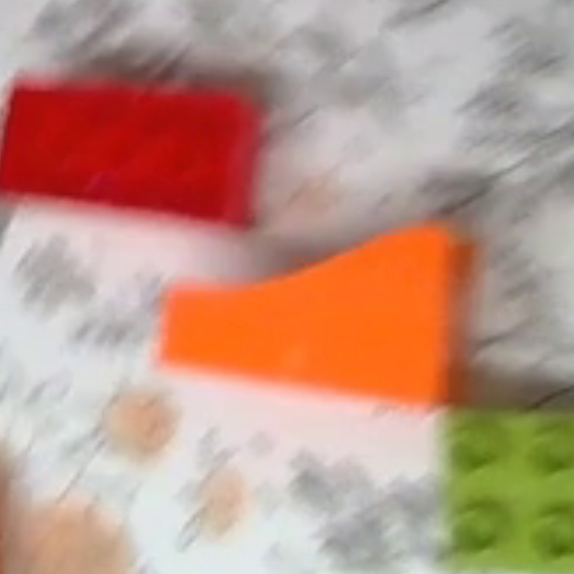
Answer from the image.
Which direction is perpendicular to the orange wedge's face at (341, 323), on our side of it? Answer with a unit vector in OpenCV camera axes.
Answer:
x=-0.29, y=-0.07, z=-0.96
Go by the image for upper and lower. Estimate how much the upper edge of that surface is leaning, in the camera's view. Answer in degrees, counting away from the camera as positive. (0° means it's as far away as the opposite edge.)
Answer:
3
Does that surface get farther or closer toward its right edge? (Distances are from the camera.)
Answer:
Closer
